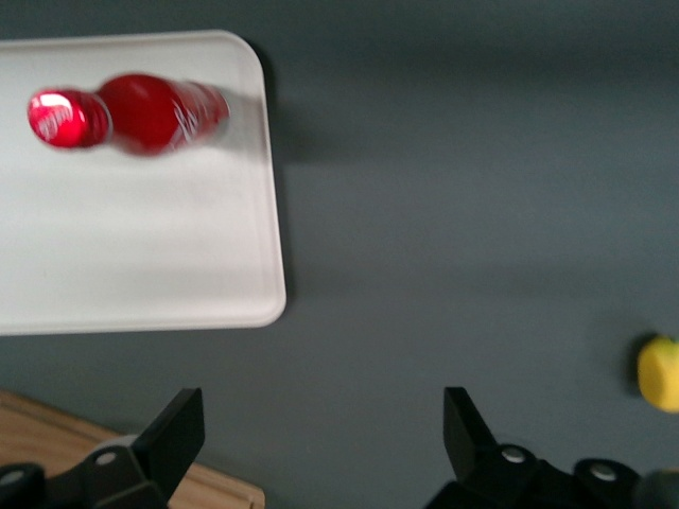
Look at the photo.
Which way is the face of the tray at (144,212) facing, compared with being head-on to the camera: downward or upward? Down
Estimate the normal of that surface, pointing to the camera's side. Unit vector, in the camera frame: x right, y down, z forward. [-0.02, 0.33, -0.94]
